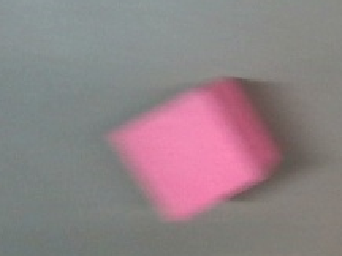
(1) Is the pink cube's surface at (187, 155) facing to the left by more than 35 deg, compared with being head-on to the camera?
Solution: no
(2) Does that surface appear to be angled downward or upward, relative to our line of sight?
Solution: down
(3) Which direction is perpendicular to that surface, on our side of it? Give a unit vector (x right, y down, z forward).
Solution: (-0.38, 0.19, -0.91)
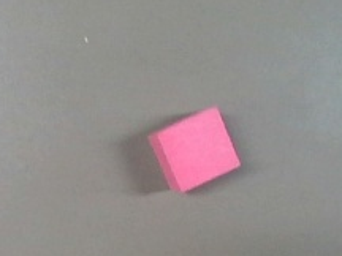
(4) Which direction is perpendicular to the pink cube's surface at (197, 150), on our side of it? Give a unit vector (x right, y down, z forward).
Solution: (0.12, -0.04, -0.99)
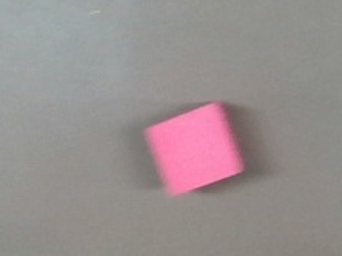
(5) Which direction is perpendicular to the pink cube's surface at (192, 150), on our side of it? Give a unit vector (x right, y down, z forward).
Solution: (-0.17, 0.07, -0.98)
